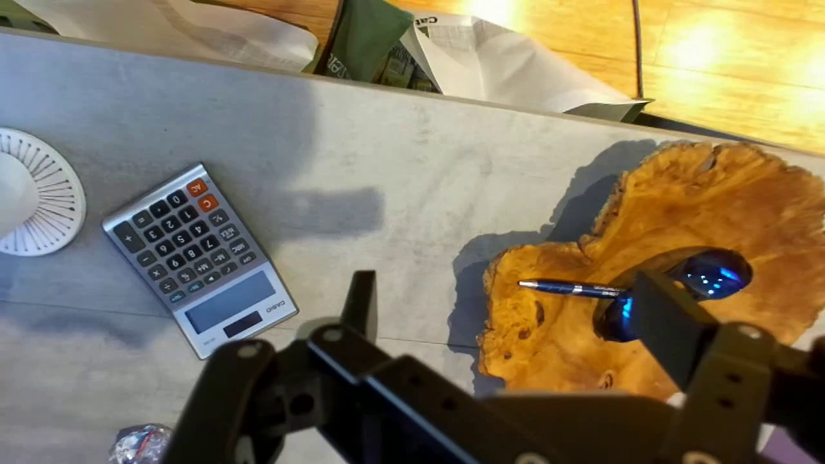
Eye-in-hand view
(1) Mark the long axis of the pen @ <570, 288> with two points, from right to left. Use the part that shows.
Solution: <624, 294> and <519, 282>
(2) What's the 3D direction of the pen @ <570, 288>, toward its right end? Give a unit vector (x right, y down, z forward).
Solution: x=0.98, y=0.12, z=0.13
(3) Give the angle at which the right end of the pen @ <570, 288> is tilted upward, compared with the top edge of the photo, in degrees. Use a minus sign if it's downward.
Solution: -6
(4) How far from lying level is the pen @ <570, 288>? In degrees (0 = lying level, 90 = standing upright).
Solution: 1 deg.
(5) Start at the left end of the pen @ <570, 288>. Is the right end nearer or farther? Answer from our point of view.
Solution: Farther.
